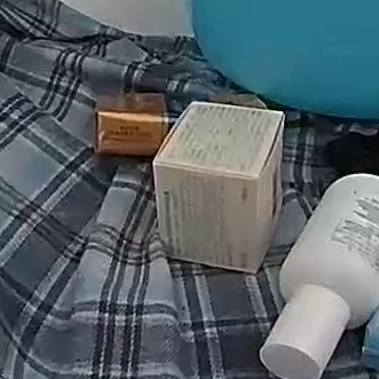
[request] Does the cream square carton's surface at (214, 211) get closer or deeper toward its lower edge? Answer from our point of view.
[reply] deeper
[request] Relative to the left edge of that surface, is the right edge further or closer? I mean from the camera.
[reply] closer
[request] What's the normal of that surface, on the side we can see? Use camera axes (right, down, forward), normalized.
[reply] [-0.30, 0.58, -0.76]
